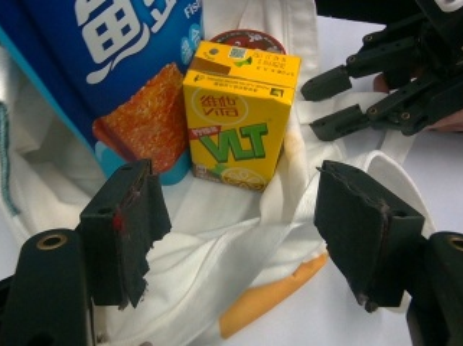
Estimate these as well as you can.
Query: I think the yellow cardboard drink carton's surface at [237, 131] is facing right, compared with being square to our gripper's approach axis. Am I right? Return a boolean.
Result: false
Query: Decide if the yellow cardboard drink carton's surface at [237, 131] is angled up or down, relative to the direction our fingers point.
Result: down
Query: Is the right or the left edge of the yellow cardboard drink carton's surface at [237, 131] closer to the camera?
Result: right
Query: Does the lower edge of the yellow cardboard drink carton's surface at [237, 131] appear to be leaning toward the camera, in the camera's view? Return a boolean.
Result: false
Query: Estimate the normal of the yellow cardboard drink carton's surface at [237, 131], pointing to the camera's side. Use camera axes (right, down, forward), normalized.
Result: [-0.23, 0.82, -0.53]
